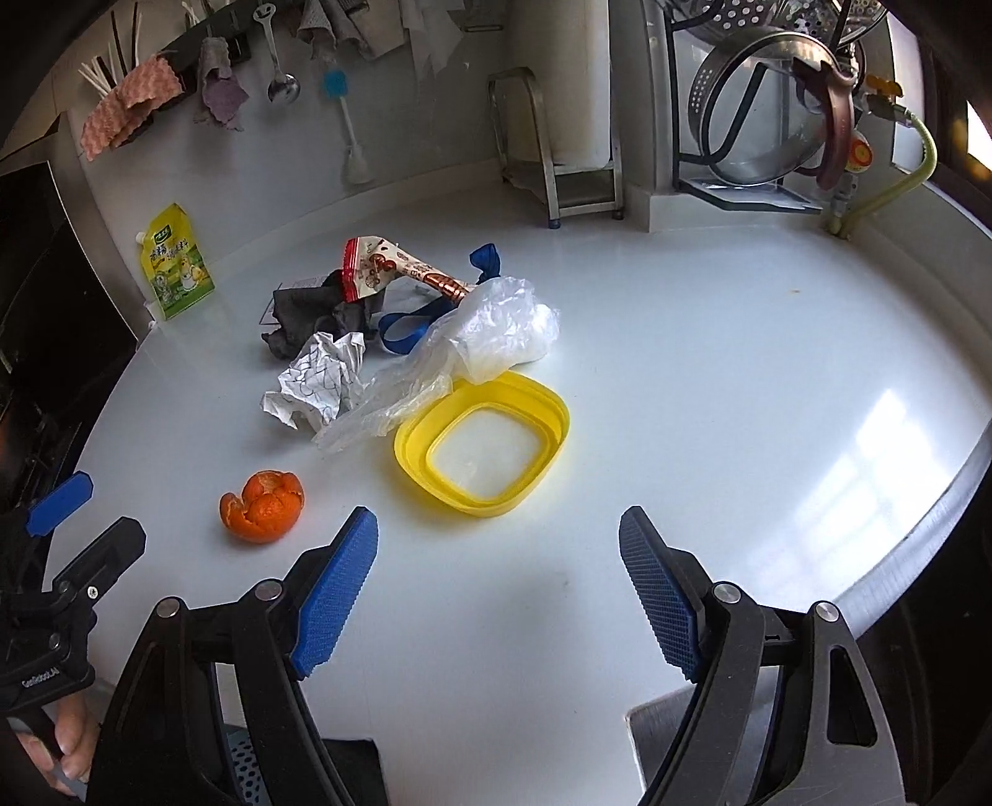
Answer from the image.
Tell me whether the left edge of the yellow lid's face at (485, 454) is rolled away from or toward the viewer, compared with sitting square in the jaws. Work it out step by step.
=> Normal (right, down, forward): [-0.16, -0.67, -0.73]
Line between the fingertips: [1.00, 0.00, 0.00]
Result: Away
